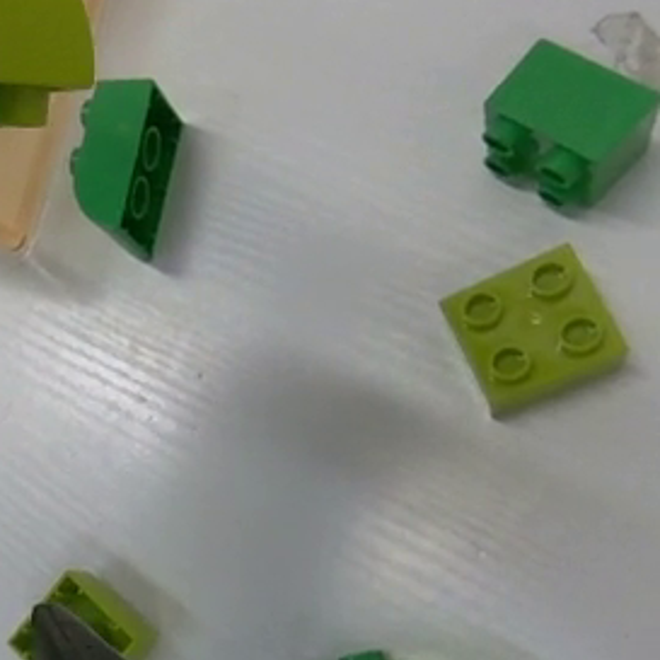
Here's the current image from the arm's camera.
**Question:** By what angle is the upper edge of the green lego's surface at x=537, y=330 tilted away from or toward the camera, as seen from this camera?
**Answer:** 15 deg away.

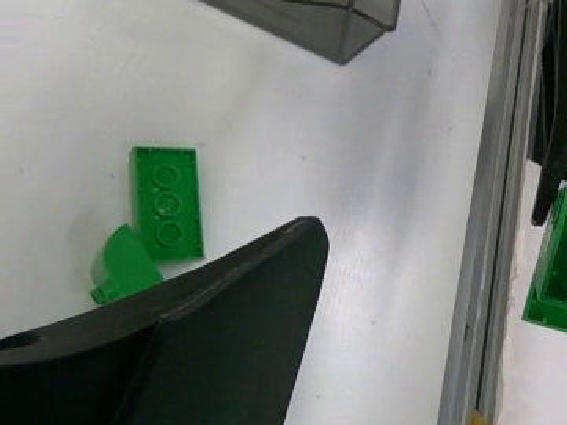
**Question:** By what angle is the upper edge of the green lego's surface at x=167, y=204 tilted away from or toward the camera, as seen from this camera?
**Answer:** 16 deg away.

